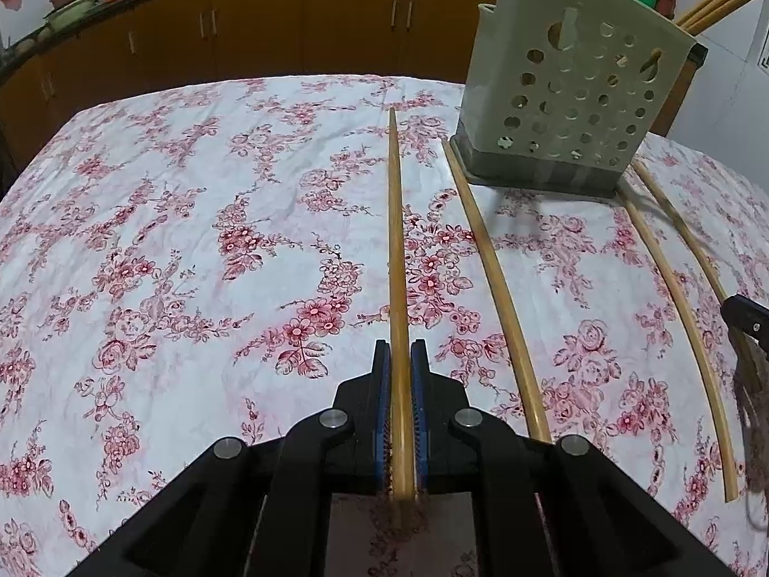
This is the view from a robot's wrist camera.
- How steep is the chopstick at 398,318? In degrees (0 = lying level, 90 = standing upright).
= 6°.
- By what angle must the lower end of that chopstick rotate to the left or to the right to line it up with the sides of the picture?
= Turn it 2° to the left.
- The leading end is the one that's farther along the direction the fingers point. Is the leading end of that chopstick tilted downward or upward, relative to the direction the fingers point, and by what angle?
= 31° upward.
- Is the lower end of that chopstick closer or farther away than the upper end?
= Closer.
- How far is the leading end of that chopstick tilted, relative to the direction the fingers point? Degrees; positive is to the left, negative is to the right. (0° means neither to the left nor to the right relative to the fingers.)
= 2
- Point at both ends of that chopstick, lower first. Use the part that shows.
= 405,526 and 393,108
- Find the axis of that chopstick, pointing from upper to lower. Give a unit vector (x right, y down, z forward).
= (0.00, 0.76, -0.65)
